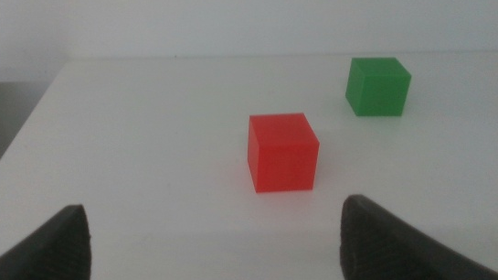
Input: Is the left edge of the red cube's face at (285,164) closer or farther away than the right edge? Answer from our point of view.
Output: closer
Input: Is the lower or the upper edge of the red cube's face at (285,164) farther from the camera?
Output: lower
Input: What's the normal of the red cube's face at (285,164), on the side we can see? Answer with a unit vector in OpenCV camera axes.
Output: [0.16, 0.57, -0.80]
